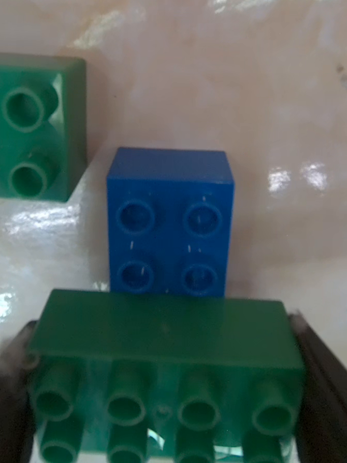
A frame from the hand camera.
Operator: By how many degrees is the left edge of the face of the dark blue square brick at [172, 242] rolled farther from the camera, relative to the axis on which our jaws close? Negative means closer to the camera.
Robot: 1
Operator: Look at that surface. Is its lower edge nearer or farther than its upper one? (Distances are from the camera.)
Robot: farther
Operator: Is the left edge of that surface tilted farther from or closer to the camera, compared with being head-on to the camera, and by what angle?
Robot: closer to the camera by 1 deg
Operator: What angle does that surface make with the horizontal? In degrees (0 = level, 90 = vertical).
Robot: 1 deg
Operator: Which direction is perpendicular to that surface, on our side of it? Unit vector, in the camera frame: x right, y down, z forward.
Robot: x=0.01, y=0.53, z=-0.85
